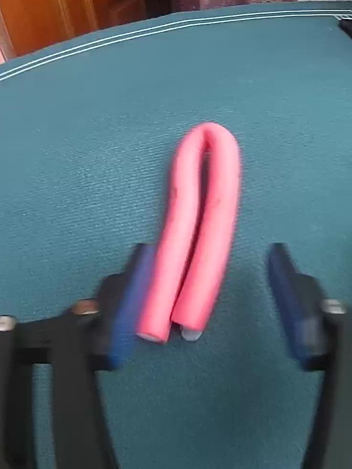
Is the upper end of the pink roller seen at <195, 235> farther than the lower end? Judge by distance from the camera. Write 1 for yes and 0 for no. 1
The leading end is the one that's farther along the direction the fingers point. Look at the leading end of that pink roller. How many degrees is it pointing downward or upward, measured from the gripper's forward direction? 39 deg upward
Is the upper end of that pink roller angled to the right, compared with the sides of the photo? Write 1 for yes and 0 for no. 1
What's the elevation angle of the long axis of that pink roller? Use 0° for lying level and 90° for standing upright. 1 deg
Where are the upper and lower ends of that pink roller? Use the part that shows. <216, 123> and <174, 345>
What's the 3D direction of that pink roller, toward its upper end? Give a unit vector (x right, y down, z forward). (0.20, -0.90, 0.39)
